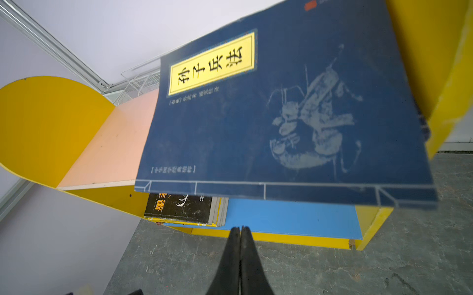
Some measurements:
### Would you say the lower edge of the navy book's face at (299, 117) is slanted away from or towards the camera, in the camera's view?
Towards the camera

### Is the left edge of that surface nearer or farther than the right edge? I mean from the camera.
Farther

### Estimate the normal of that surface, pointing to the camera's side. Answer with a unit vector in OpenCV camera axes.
[-0.48, -0.26, -0.84]

